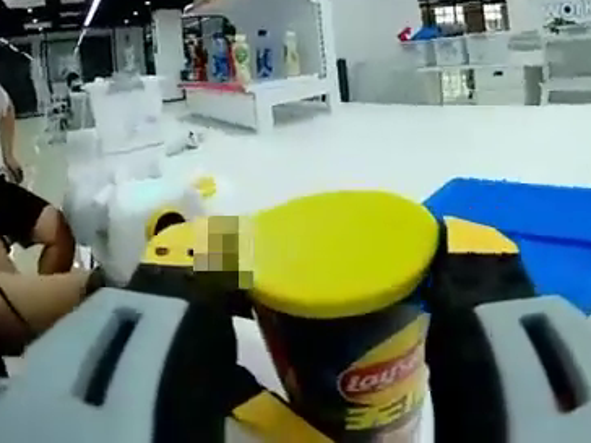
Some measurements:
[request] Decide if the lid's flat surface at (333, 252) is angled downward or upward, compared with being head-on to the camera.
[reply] upward
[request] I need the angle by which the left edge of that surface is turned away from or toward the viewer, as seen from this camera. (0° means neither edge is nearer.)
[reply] 2 deg away from the viewer
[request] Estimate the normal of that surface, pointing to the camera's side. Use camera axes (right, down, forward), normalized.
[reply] [-0.06, -0.81, -0.59]
